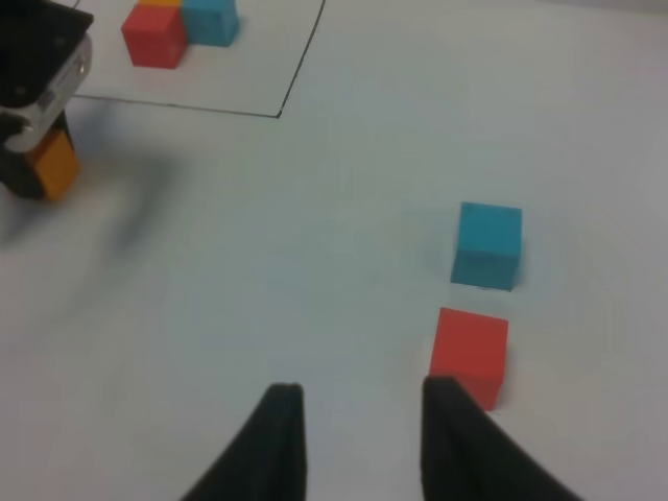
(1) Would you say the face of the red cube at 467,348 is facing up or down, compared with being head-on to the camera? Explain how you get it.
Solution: Normal (right, down, forward): (-0.03, -0.60, -0.80)
Result: Up
